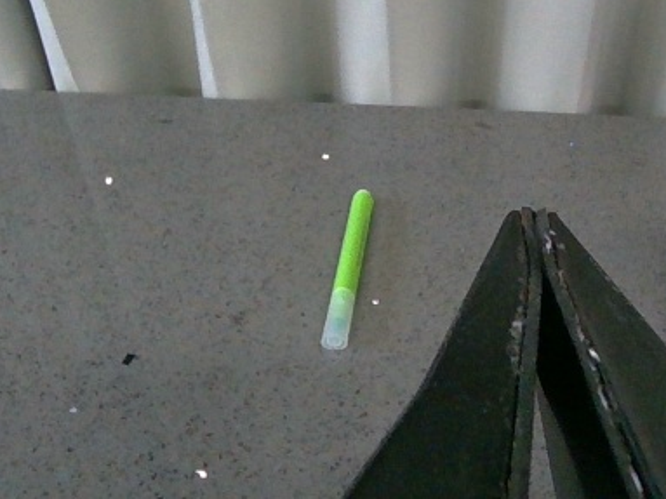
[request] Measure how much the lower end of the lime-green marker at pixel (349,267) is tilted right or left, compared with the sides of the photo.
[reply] left by 11 deg
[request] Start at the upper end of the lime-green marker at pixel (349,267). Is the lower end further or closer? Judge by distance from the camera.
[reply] closer
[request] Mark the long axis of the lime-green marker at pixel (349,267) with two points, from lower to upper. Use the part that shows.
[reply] (332,349) and (364,190)
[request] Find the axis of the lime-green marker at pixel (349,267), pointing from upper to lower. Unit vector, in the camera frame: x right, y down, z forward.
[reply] [-0.15, 0.70, -0.70]
